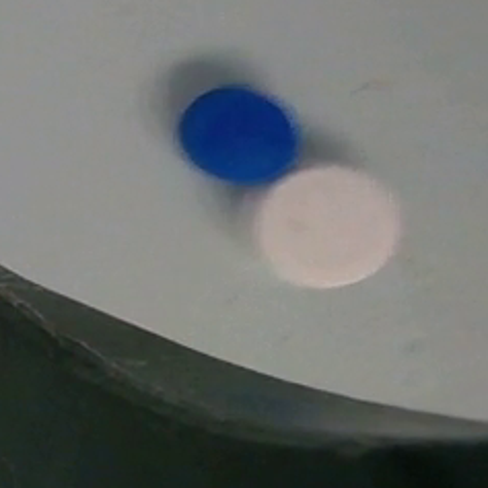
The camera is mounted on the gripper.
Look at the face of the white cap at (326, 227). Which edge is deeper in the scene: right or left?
The right edge

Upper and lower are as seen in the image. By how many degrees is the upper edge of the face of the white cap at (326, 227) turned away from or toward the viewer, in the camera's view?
16 degrees toward the viewer

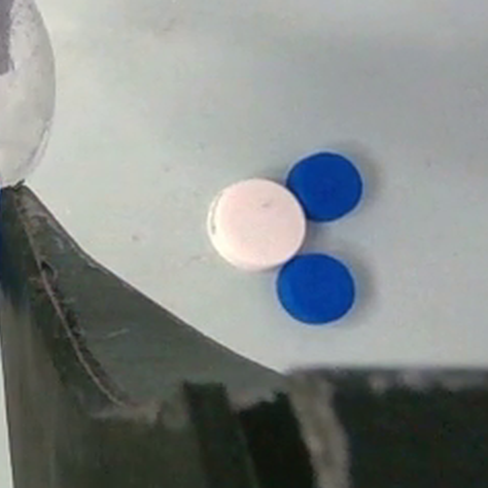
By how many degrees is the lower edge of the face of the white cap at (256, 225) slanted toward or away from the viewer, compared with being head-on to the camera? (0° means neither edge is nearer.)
9 degrees toward the viewer

